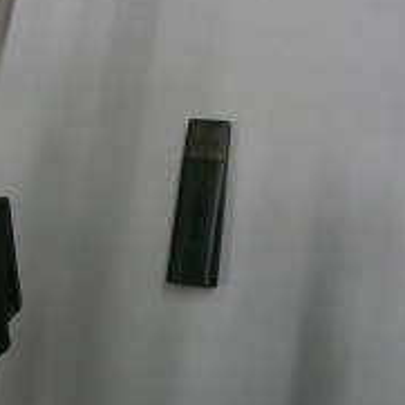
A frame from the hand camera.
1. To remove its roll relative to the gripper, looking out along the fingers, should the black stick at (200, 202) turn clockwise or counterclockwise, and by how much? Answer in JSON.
{"turn": "CCW", "degrees": 7}
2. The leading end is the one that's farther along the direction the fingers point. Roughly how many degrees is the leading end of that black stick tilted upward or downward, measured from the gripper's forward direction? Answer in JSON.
{"direction": "up", "degrees": 62}
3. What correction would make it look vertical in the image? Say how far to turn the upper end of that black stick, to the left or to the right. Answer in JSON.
{"turn": "left", "degrees": 7}
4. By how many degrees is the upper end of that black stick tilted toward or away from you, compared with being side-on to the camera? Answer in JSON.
{"direction": "away", "degrees": 10}
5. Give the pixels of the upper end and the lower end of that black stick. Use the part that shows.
(210, 119) and (190, 286)
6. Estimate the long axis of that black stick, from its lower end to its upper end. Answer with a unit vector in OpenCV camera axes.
[0.12, -0.98, 0.17]
